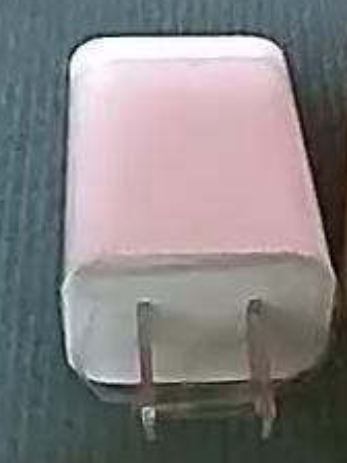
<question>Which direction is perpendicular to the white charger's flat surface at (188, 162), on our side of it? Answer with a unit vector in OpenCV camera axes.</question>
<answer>x=0.03, y=-0.69, z=-0.72</answer>
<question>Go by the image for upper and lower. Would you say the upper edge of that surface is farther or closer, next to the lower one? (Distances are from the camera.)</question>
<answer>Farther</answer>
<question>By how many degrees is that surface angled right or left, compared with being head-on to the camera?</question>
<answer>Right by 3°</answer>
